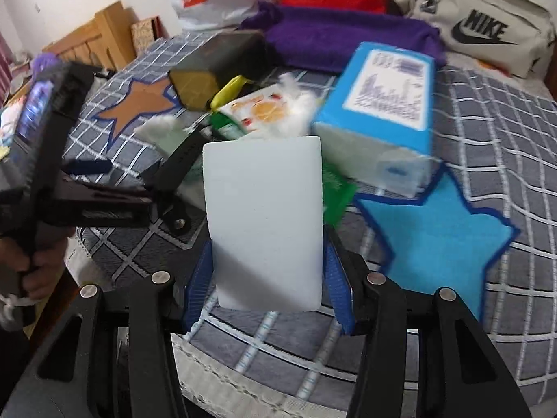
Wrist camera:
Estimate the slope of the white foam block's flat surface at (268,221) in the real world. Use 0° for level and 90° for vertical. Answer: 36 deg.
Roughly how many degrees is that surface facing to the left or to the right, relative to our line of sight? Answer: To the left by 8 deg.
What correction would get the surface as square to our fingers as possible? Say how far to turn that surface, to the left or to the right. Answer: Turn it to the right by 8 deg.
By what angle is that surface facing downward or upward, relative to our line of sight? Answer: Downward by 9 deg.
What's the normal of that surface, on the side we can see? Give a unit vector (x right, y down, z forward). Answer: [-0.09, 0.11, -0.99]
